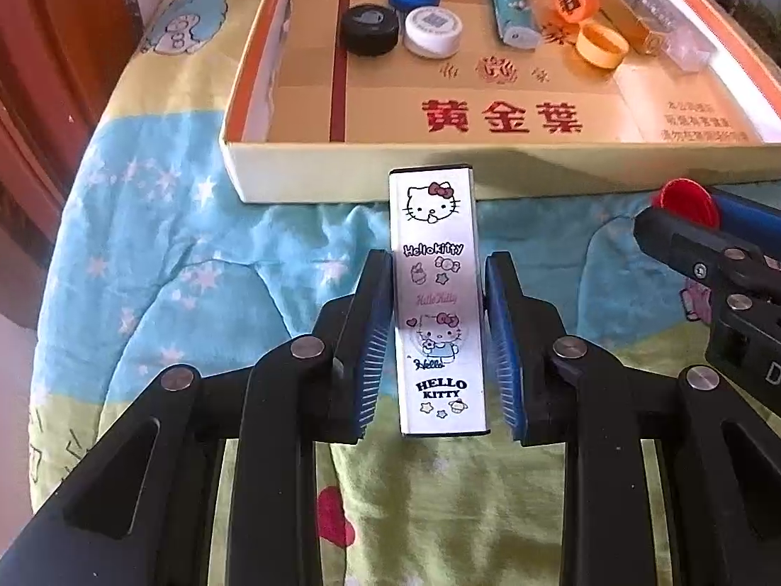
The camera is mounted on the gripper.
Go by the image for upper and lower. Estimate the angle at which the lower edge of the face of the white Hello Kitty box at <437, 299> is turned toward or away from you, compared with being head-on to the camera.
Toward me by 7°

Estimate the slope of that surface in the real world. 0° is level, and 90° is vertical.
17°

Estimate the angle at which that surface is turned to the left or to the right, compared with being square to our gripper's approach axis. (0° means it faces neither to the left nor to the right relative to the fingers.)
To the left by 2°

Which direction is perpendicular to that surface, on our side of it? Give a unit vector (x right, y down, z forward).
[-0.12, -0.13, -0.98]

